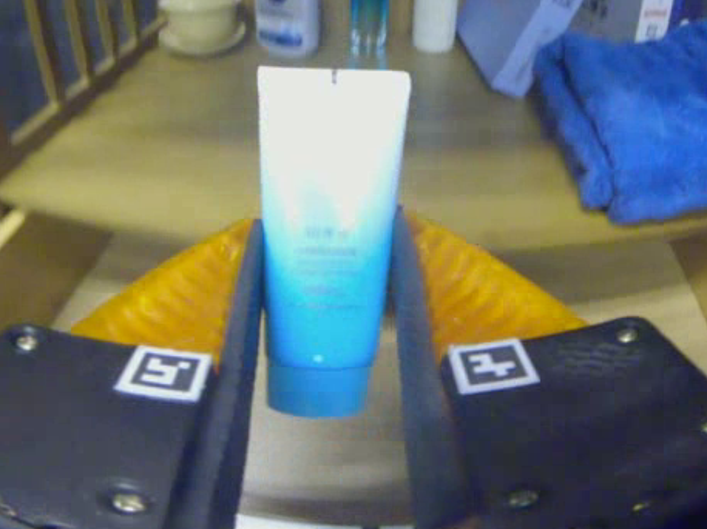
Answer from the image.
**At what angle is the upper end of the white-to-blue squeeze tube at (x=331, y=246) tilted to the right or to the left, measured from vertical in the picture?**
right by 3 degrees

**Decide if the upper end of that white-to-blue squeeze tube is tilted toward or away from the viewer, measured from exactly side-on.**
toward

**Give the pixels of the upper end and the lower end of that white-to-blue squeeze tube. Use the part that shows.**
(x=340, y=67) and (x=320, y=419)

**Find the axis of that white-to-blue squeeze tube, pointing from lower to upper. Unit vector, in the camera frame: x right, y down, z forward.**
(0.05, -0.93, -0.35)

